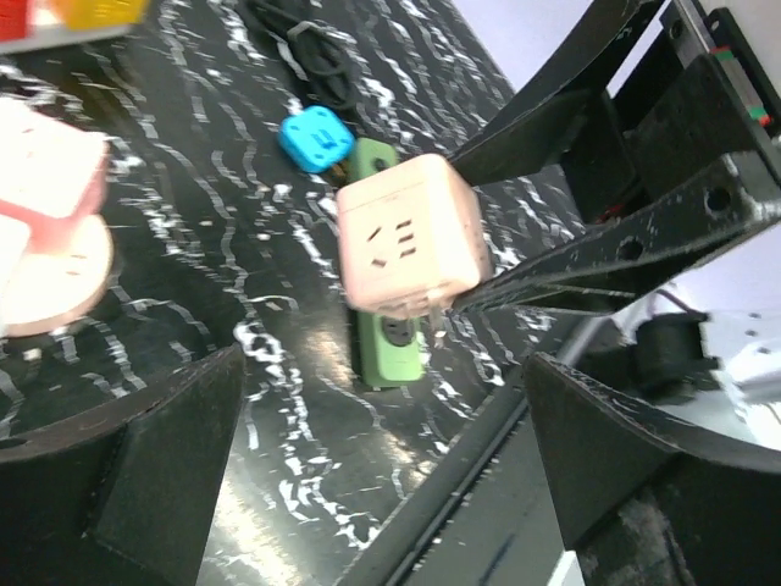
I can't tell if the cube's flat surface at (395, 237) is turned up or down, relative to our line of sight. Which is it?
up
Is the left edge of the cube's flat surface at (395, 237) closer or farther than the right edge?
farther
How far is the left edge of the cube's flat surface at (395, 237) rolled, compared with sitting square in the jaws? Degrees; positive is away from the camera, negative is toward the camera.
26
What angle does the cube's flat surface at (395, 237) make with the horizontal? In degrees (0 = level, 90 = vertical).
58 degrees
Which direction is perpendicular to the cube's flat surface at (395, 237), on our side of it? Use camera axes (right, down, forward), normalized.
[-0.44, -0.16, -0.88]
